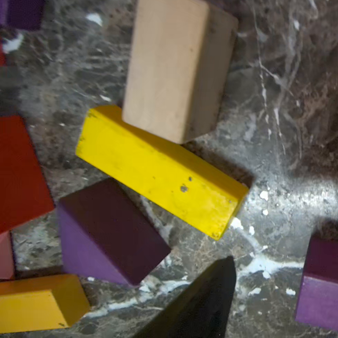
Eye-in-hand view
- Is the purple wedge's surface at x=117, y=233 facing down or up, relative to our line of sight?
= up
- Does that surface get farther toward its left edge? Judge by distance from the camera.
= no
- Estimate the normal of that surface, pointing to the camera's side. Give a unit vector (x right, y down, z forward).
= x=0.47, y=-0.43, z=-0.77
